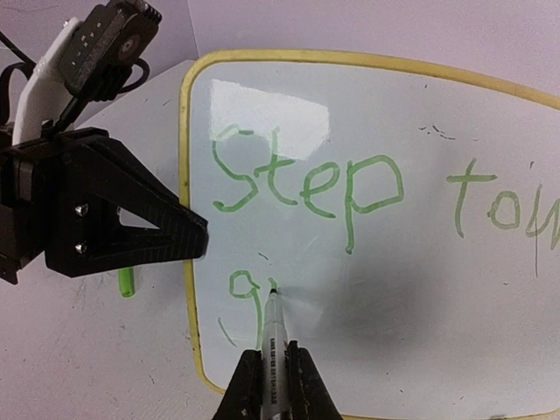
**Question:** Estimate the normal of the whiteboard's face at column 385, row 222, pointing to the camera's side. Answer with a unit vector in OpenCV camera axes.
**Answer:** x=-0.23, y=0.28, z=-0.93

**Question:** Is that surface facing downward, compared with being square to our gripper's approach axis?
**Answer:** no

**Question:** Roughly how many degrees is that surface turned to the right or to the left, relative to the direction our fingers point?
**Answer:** to the left by 15°

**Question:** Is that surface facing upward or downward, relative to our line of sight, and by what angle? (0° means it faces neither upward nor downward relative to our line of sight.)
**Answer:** downward by 19°

